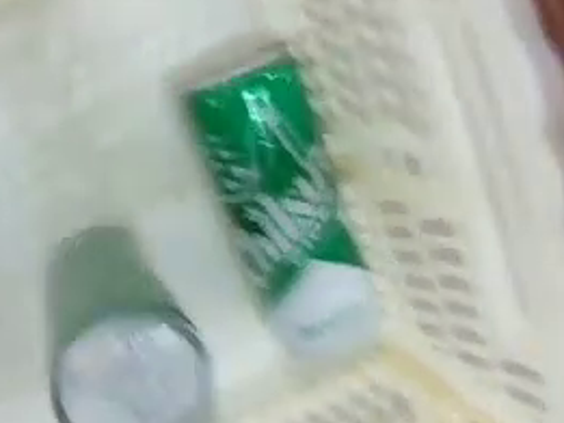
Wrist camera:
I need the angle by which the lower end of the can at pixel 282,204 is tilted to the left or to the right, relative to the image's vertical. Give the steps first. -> Ends: lower 326,359; upper 234,51
Result: 17° to the right
